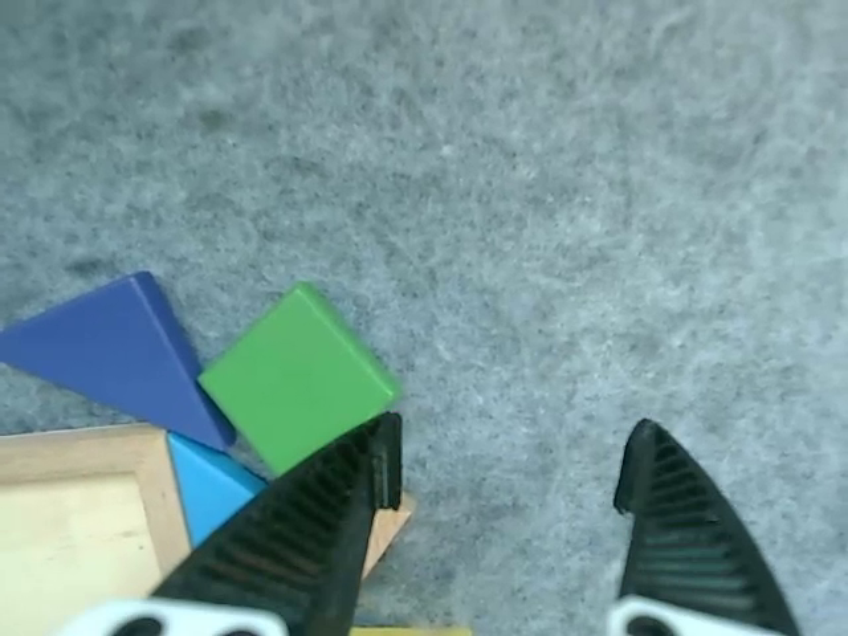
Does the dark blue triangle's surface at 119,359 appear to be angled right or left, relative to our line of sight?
left

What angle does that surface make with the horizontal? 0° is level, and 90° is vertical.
1°

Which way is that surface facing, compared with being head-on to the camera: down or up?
down

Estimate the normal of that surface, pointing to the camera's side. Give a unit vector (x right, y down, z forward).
(-0.09, 0.22, -0.97)

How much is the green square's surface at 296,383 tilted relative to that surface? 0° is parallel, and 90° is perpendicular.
11°

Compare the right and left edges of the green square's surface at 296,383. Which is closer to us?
right

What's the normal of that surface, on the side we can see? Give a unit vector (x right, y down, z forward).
(-0.16, 0.04, -0.99)

